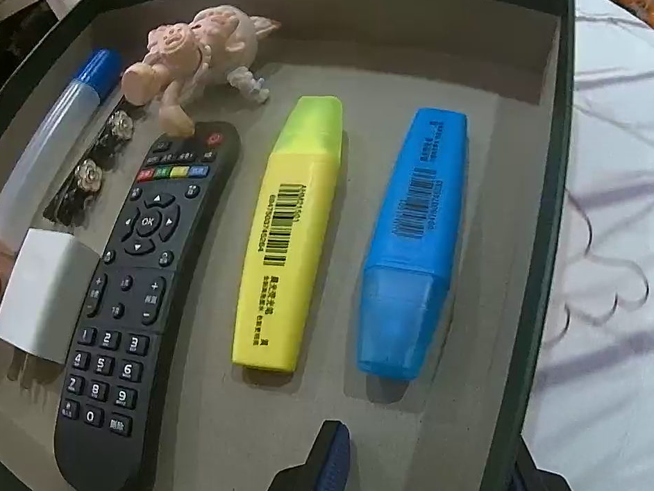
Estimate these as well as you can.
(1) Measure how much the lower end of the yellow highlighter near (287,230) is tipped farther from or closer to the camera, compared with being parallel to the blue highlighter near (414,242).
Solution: Farther from the camera by 4°.
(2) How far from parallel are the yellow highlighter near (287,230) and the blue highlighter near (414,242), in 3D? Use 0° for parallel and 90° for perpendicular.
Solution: 7°.
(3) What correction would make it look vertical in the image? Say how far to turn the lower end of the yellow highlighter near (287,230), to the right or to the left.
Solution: Turn it to the right by 13°.
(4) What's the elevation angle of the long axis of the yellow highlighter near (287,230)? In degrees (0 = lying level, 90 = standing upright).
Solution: 5°.
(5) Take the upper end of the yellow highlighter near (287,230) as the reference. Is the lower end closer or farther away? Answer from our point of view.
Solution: Closer.
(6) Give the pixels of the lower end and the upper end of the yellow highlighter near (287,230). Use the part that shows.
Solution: (260,369) and (324,94)
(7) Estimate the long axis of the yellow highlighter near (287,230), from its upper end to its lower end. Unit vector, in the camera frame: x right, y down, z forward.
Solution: (-0.17, 0.92, -0.36)
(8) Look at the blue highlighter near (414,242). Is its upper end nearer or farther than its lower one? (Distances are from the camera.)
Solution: Farther.
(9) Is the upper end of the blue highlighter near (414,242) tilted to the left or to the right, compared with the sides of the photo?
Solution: To the right.
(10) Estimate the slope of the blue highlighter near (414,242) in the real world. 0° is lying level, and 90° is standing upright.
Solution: 1°.
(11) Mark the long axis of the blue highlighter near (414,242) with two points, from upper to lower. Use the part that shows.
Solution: (444,109) and (385,377)
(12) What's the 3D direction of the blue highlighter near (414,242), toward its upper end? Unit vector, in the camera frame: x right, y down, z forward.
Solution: (0.26, -0.87, 0.42)
